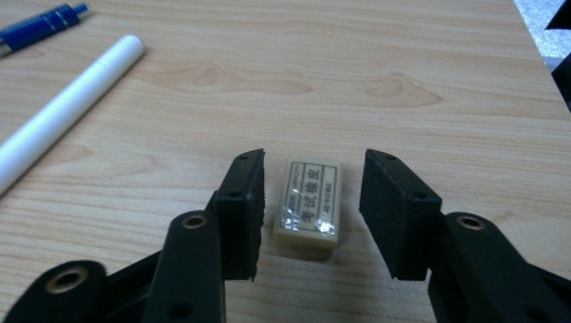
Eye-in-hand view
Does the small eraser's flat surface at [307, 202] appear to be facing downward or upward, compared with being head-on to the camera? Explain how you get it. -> Normal (right, down, forward): x=-0.03, y=-0.55, z=-0.84
Result: up
